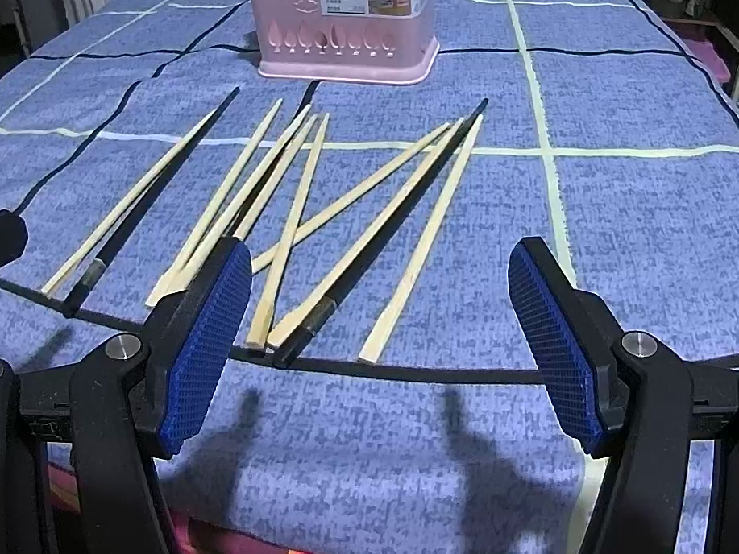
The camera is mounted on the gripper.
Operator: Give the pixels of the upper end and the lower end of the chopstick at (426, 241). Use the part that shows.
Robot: (480, 116) and (367, 363)
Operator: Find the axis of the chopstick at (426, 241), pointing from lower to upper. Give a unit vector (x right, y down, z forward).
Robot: x=0.39, y=-0.72, z=0.57
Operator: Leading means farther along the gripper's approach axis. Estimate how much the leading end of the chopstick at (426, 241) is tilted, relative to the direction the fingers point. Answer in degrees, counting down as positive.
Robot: -19
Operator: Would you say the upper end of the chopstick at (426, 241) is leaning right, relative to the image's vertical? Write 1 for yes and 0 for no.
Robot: 1
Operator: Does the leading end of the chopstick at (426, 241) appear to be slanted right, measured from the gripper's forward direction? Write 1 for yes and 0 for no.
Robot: 1
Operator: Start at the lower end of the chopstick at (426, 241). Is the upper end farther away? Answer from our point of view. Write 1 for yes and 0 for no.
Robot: 1
